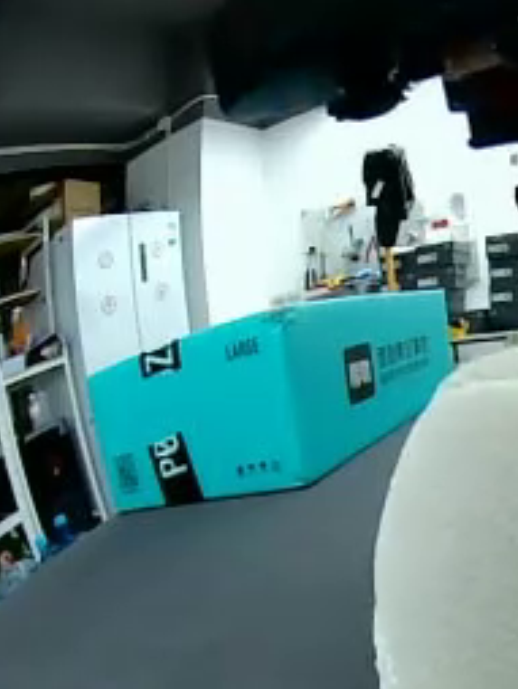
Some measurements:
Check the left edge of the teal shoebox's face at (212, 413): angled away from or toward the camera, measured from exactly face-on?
away from the camera

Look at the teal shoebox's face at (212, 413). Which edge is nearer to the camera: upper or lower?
the upper edge

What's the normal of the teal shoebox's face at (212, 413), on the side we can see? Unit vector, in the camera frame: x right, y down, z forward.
x=-0.58, y=0.14, z=-0.80

